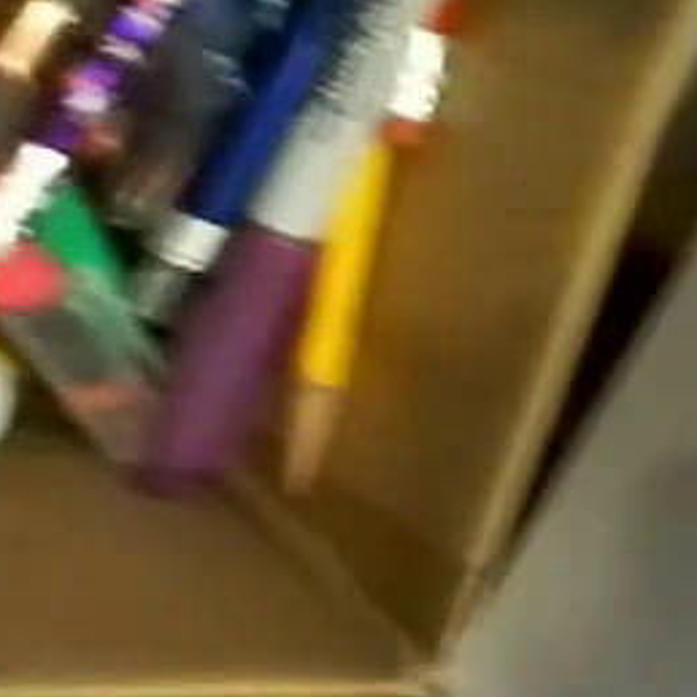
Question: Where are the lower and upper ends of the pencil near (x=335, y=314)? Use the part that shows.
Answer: (x=292, y=495) and (x=376, y=138)

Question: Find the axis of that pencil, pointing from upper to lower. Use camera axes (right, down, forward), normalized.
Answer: (-0.19, 0.97, 0.13)

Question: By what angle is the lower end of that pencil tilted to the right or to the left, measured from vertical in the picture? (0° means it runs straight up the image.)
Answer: 13° to the left

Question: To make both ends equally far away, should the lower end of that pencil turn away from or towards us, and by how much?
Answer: Turn it 7° towards us

